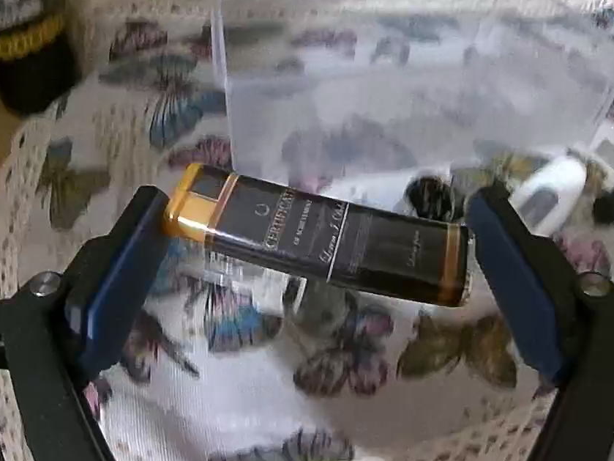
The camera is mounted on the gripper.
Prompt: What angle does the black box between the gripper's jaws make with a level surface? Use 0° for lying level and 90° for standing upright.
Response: 2°.

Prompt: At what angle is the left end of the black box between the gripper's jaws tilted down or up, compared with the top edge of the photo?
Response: 15° up.

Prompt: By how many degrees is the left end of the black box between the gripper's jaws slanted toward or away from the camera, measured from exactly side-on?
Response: 3° away from the camera.

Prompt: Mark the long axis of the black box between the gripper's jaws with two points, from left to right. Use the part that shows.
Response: (170,193) and (471,271)

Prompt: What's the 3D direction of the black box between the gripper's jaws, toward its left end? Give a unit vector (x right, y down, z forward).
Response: x=-0.96, y=-0.26, z=0.08

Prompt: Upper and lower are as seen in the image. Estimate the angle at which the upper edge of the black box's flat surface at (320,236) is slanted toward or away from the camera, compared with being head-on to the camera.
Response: 28° away from the camera.

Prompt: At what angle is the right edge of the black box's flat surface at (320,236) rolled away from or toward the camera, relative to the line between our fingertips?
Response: 3° away from the camera.

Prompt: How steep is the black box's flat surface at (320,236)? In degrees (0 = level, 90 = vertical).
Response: 8°.

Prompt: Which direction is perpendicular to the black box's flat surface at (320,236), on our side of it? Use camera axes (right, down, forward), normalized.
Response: x=0.05, y=-0.47, z=-0.88

